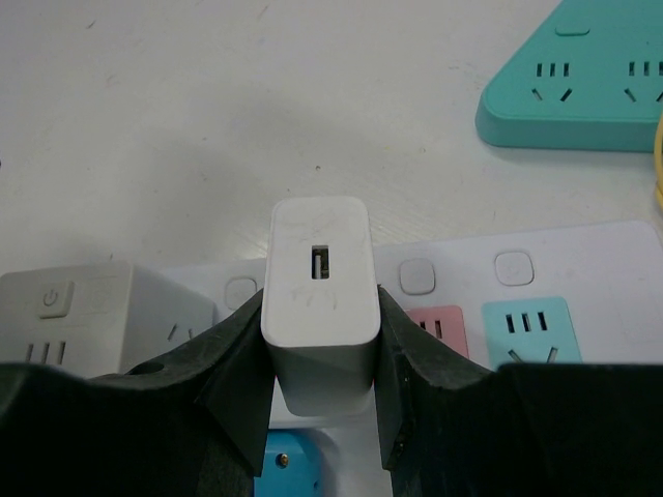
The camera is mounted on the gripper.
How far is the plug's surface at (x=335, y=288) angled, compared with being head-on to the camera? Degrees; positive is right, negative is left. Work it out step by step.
Normal (right, down, forward): [-0.06, -0.61, -0.79]
Result: -3
